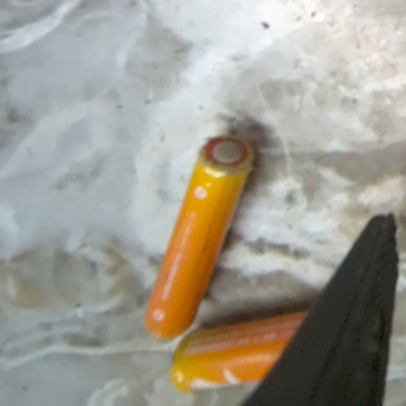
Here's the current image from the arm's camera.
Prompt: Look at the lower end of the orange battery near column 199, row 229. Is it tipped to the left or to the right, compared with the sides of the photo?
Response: To the left

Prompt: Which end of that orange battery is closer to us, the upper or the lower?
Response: The upper end

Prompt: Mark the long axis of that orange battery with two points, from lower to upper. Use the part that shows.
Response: column 162, row 338 and column 231, row 136

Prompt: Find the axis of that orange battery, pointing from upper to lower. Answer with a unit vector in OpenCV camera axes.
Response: [-0.17, 0.70, 0.70]

